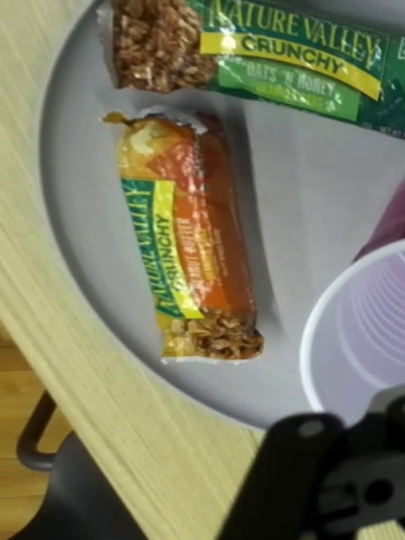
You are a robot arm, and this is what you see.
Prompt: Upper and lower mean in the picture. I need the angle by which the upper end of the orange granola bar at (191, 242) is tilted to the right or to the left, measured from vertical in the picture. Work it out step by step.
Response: Ends: upper (167, 111); lower (213, 366)
Result: 10° left

